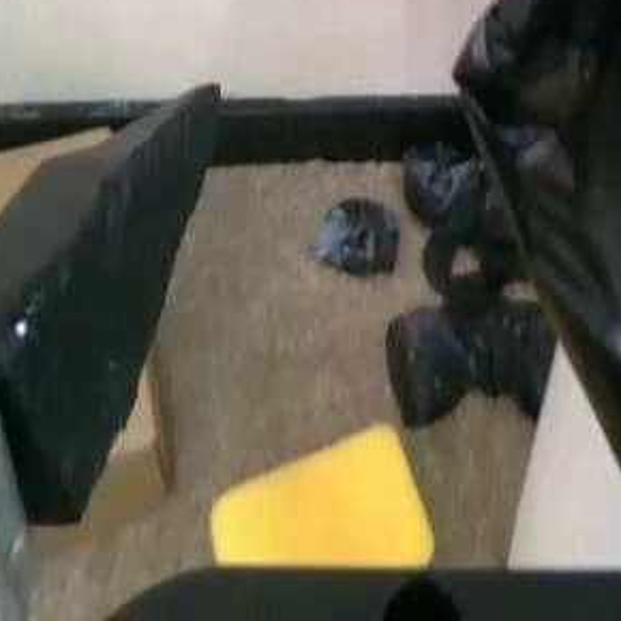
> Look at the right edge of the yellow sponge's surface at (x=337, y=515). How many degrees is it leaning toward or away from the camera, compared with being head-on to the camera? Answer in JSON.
{"direction": "away", "degrees": 2}
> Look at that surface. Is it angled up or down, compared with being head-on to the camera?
up
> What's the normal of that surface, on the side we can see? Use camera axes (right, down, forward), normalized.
[0.01, -0.61, -0.80]
